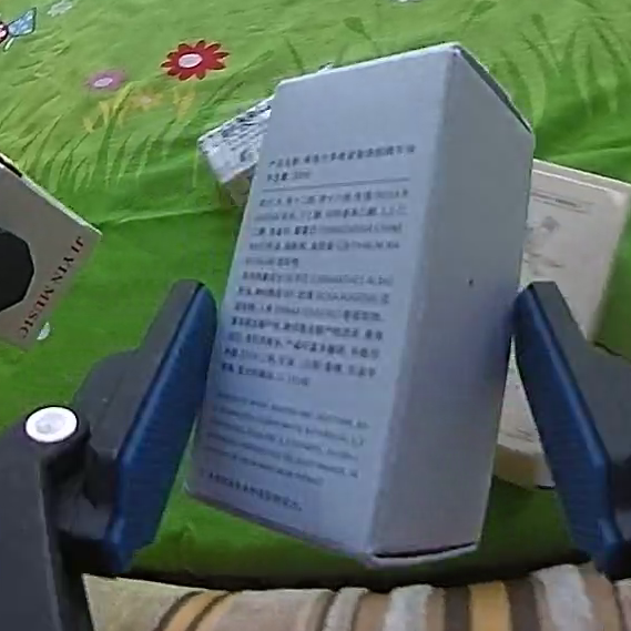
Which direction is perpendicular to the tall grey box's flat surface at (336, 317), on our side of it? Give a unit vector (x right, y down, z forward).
[-0.55, -0.22, -0.80]

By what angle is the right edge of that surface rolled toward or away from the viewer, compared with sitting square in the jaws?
toward by 30°

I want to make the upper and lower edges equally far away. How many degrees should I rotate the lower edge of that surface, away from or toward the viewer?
turn it away from the viewer by 15°

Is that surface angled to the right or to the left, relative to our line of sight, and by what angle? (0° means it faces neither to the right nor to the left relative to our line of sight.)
left by 33°

